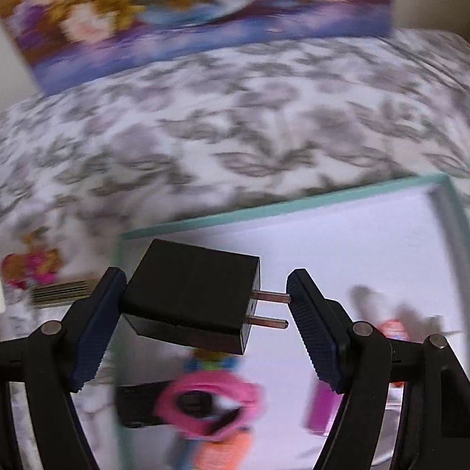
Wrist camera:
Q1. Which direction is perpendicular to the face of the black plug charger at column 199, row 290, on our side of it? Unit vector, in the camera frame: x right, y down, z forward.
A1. (0.03, -0.60, -0.80)

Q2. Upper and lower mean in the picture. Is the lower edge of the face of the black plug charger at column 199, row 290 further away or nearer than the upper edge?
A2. nearer

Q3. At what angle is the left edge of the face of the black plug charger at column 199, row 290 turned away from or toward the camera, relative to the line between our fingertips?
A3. away by 3°

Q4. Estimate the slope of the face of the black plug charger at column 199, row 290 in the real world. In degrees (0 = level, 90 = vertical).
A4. 20°

